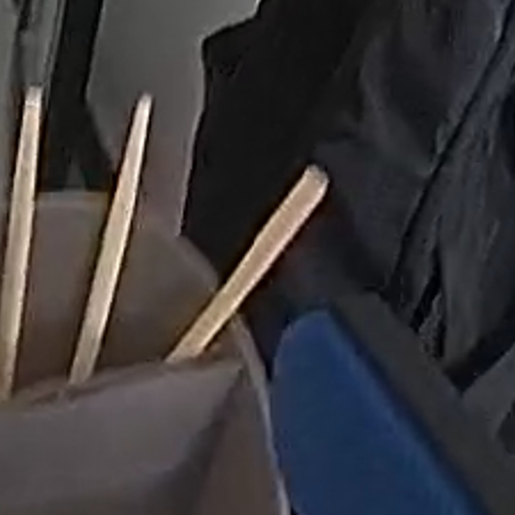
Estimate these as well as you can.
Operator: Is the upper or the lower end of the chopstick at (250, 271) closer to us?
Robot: upper
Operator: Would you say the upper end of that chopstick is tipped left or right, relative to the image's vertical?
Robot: right
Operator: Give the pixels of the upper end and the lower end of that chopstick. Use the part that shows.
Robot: (322, 172) and (175, 368)
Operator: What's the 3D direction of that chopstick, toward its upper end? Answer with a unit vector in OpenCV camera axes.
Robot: x=0.57, y=-0.76, z=-0.32
